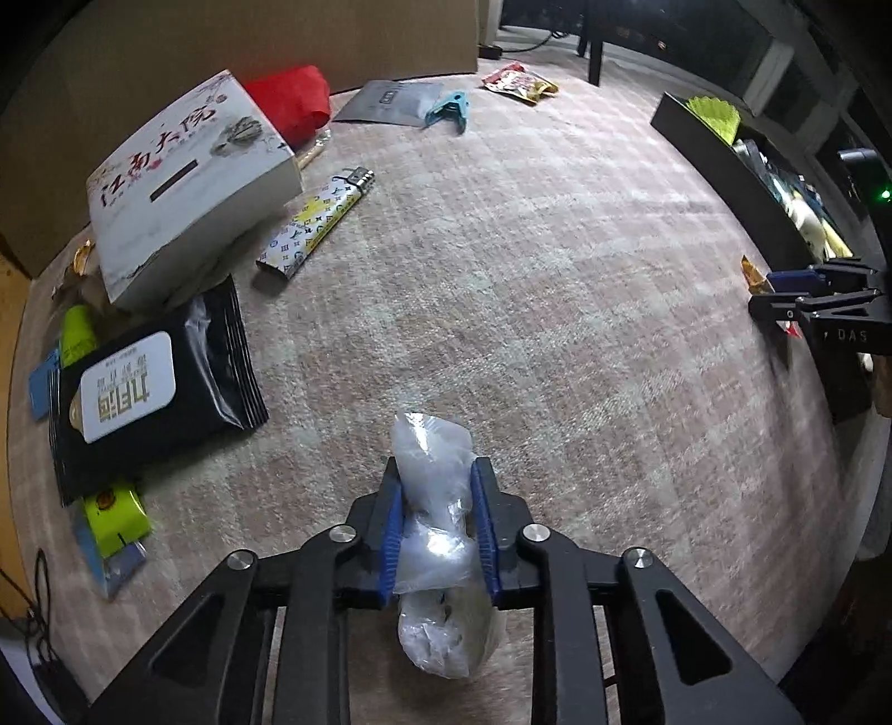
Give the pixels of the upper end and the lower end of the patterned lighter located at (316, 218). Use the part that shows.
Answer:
(367, 166) and (269, 275)
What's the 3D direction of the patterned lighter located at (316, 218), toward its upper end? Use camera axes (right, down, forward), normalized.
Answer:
(0.45, -0.83, 0.33)
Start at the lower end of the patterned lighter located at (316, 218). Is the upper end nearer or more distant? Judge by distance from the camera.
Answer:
More distant
